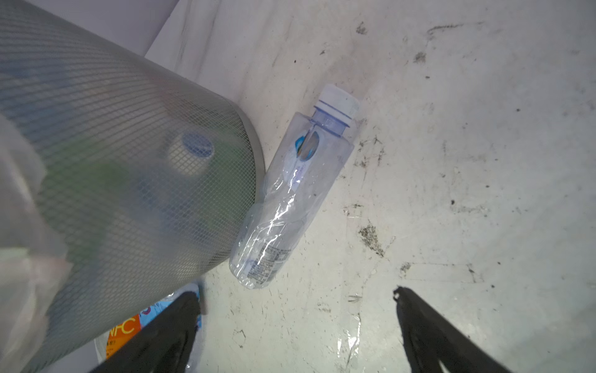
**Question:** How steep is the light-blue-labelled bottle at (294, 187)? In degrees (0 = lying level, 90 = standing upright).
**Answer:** 3°

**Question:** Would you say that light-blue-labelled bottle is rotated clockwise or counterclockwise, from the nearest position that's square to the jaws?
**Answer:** CW

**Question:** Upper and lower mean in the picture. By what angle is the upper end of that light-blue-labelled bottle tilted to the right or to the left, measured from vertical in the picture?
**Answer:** right by 28°

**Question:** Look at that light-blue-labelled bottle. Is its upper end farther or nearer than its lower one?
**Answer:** nearer

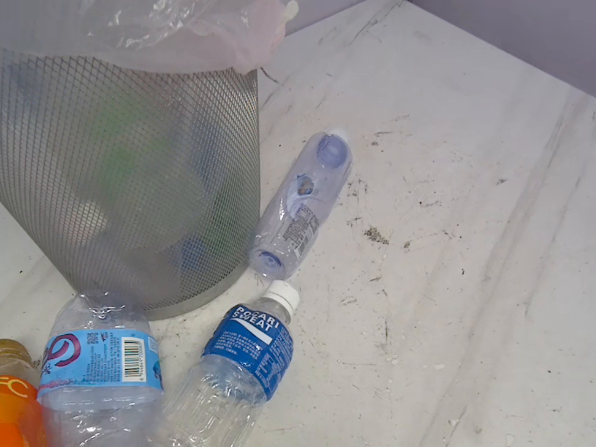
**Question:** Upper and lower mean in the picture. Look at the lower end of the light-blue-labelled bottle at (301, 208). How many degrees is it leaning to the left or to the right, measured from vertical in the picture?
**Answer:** left by 29°

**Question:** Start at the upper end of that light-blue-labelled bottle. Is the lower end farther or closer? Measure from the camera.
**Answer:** closer

